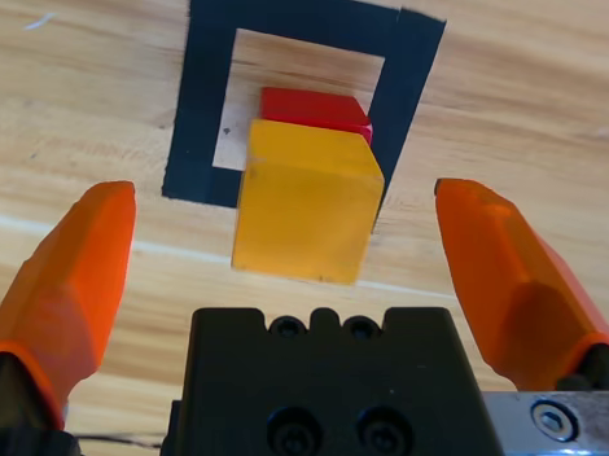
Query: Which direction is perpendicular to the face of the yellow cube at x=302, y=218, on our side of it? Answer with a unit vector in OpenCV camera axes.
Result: [0.06, 0.48, -0.88]
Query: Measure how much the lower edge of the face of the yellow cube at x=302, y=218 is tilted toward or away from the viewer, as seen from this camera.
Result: 28° away
